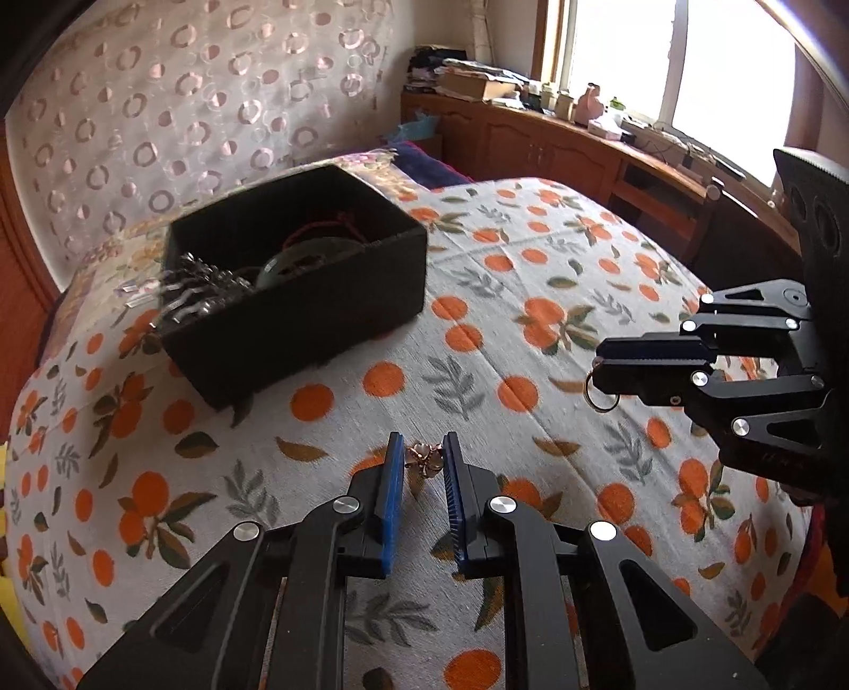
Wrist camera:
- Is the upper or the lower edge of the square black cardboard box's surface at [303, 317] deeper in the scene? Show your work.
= Normal (right, down, forward): [0.55, 0.66, -0.51]
Result: the lower edge
